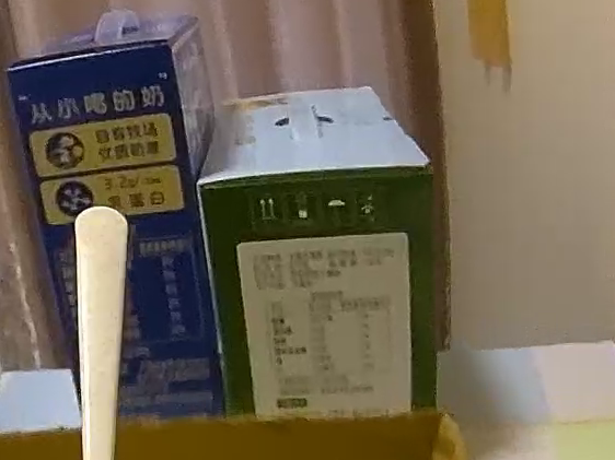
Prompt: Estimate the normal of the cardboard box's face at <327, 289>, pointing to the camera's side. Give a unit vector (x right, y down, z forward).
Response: (0.01, 0.31, -0.95)

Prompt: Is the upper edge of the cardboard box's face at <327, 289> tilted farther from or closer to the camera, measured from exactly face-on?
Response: Closer to the camera

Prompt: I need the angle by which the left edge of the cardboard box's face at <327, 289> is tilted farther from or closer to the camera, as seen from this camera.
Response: 2° closer to the camera

